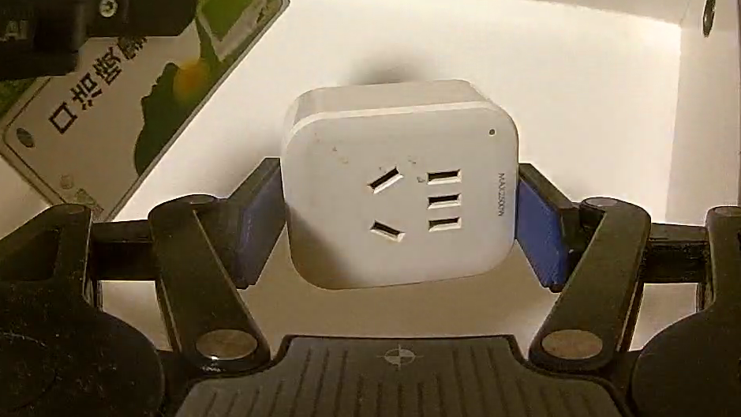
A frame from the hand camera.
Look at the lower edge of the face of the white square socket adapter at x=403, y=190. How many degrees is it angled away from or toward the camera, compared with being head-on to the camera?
23° away from the camera
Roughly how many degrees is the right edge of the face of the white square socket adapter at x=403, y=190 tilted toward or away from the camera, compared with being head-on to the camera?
5° away from the camera
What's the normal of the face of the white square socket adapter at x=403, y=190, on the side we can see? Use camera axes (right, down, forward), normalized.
x=0.02, y=0.42, z=-0.91
